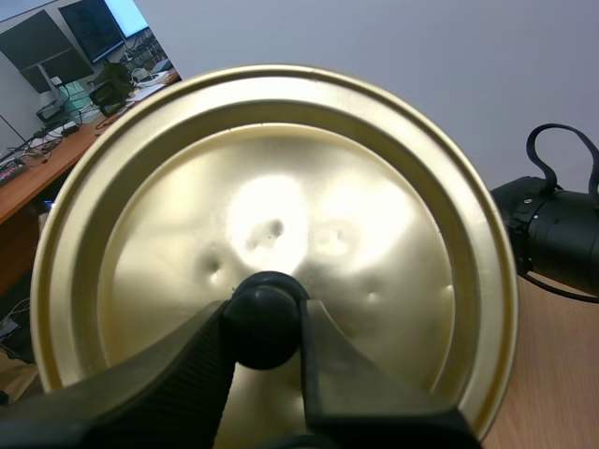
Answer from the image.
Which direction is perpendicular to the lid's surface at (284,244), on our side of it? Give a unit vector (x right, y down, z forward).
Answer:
[-0.03, -0.07, -1.00]
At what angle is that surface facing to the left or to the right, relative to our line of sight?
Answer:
4° to the left.
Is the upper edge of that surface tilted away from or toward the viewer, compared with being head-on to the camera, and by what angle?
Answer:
1° away from the viewer.
